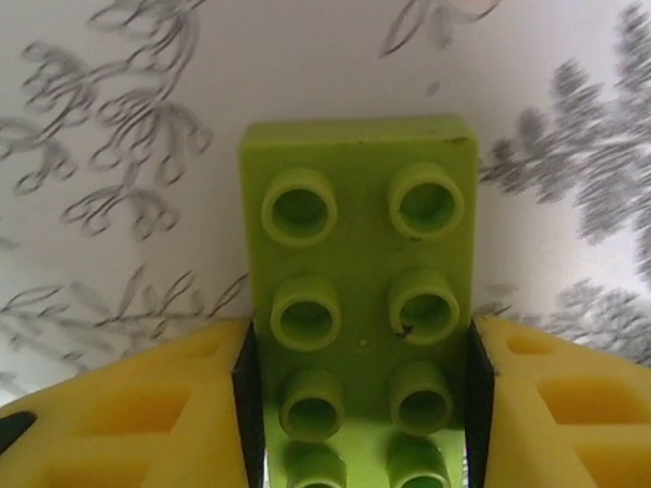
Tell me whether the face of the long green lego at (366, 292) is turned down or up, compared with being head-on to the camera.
down

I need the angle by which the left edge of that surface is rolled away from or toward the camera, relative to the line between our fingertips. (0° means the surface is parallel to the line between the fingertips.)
2 degrees toward the camera

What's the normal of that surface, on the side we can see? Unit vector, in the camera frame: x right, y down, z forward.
x=-0.01, y=0.47, z=-0.88

